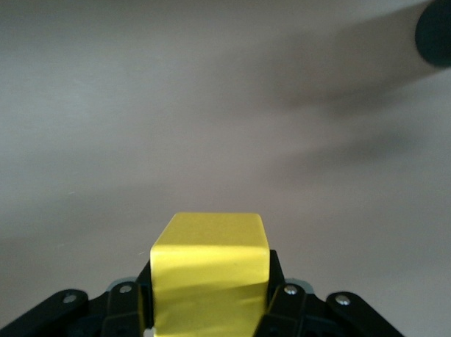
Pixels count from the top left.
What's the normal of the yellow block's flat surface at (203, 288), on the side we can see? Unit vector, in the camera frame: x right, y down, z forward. (-0.02, 0.11, -0.99)
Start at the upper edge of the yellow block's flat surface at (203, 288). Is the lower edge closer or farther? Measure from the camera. farther
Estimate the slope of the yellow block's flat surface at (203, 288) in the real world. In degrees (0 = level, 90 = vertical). 9°
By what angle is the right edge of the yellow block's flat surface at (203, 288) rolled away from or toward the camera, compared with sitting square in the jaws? away by 1°
